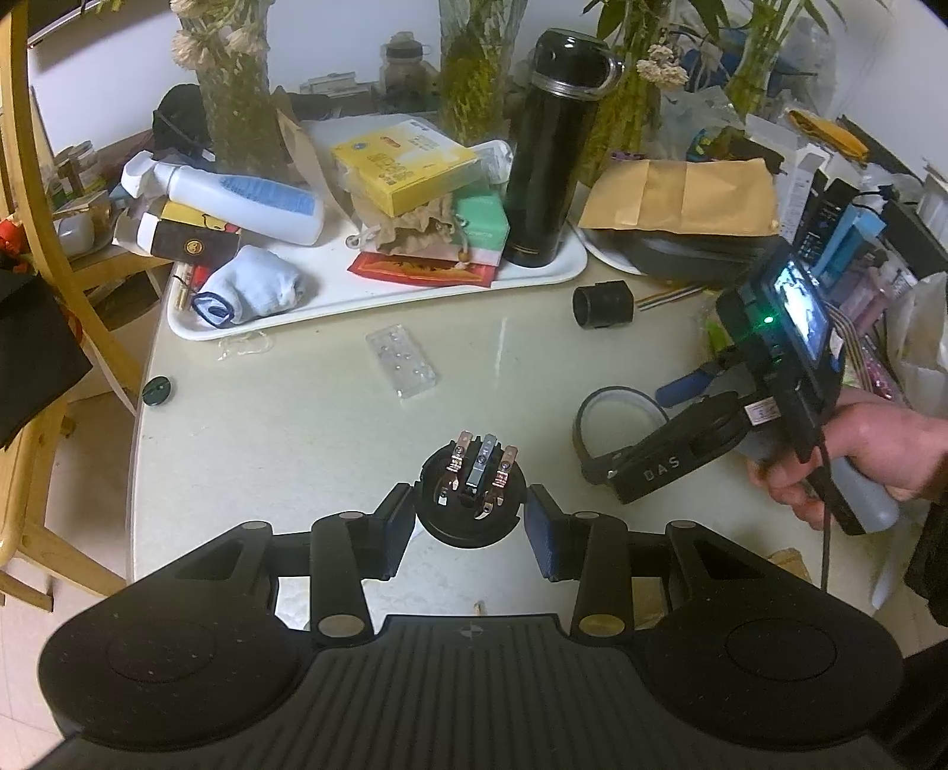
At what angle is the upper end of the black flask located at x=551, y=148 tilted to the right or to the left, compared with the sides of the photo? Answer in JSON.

{"direction": "right", "degrees": 14}

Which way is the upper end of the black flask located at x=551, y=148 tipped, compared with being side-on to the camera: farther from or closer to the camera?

Closer.

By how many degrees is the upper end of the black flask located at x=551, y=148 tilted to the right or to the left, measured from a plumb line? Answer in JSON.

{"direction": "right", "degrees": 1}

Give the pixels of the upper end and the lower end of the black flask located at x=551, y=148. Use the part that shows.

x=579, y=32 and x=522, y=266

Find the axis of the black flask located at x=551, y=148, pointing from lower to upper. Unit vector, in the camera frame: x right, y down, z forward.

(0.11, -0.54, -0.83)

